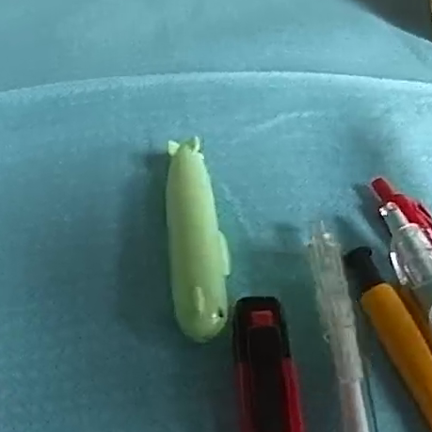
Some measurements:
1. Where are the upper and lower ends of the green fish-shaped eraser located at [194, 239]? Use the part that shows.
[182, 138] and [207, 342]
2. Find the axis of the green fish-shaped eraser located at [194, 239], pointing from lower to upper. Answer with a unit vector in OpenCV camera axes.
[-0.12, -0.75, 0.65]
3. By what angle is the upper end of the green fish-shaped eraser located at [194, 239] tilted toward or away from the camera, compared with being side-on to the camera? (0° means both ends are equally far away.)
40 degrees away
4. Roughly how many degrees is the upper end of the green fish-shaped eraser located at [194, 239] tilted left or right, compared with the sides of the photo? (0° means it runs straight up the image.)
7 degrees left
